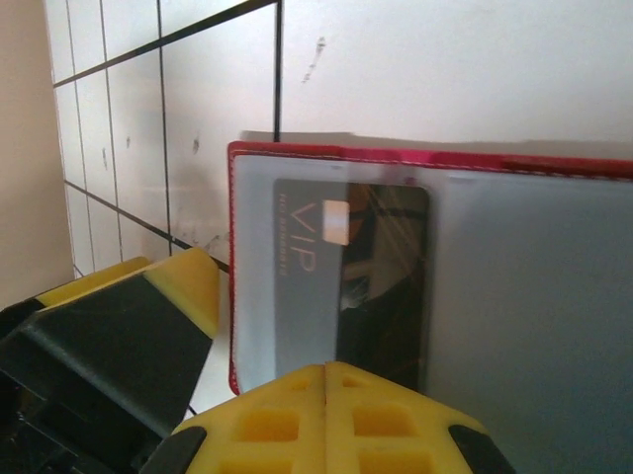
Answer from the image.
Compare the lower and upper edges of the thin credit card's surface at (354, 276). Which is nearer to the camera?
the upper edge
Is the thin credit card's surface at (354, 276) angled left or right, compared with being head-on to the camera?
left
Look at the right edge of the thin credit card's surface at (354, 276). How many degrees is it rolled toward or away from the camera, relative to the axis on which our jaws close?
toward the camera by 40°
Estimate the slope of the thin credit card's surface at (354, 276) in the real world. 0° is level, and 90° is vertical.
8°
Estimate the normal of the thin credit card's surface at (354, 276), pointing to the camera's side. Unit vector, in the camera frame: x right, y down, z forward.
[-0.65, 0.15, -0.74]
